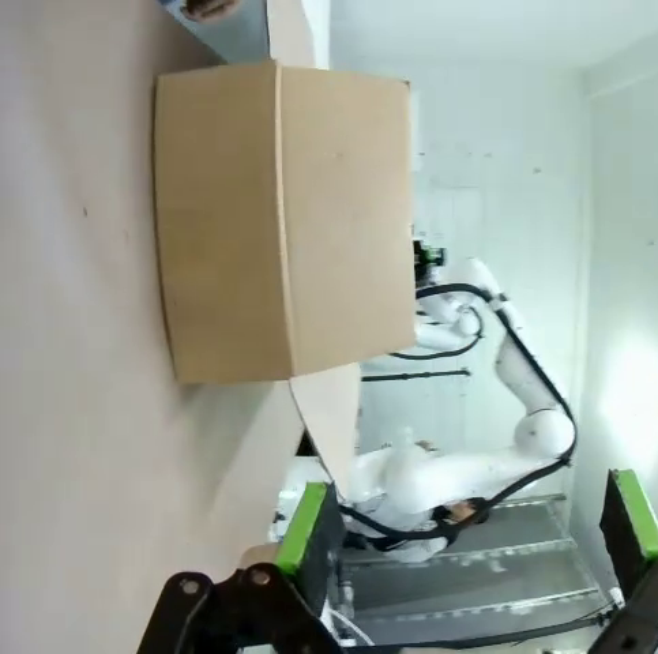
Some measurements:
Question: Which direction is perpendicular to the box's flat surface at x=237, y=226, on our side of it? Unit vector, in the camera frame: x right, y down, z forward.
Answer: (-0.15, 0.28, -0.95)

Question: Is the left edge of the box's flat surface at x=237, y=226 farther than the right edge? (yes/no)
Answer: yes

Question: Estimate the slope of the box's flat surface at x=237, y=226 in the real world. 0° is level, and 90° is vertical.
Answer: 88 degrees

